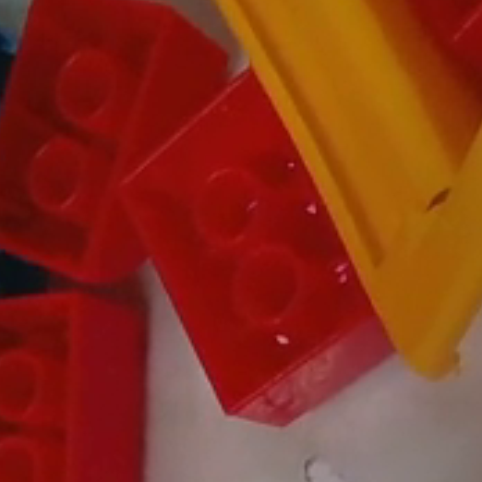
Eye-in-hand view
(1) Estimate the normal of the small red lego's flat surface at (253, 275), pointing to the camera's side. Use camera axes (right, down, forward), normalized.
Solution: x=-0.45, y=-0.33, z=-0.83
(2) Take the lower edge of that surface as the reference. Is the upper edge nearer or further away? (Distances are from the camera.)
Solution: Further away
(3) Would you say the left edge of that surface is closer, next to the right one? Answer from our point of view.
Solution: No
